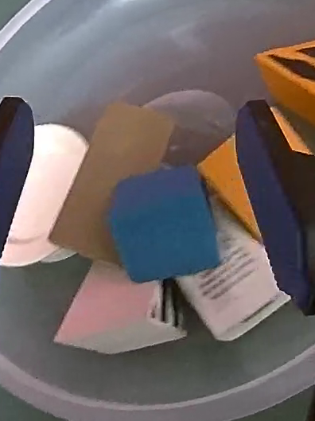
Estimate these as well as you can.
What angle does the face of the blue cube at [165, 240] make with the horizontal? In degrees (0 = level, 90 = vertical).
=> 49°
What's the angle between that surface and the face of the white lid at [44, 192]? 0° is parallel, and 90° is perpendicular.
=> 47°
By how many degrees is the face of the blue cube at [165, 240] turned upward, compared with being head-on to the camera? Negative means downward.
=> -30
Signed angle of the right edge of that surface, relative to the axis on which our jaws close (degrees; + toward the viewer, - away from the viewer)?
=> 11
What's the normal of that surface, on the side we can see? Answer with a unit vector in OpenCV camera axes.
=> [-0.13, 0.44, -0.89]
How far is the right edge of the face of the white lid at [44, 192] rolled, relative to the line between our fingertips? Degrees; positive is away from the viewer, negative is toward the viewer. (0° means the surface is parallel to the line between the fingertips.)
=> -27
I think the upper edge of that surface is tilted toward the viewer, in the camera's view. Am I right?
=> No
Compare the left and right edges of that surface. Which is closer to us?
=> Right
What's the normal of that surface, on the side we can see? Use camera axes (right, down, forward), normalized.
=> [-0.41, -0.31, -0.86]
